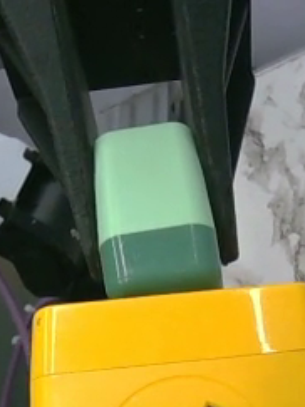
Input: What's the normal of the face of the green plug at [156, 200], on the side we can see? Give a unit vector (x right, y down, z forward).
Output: x=-0.14, y=-0.61, z=-0.78
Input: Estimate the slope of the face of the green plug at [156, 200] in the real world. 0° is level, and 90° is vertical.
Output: 25°
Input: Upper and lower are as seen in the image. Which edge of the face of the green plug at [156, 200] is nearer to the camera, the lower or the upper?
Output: lower
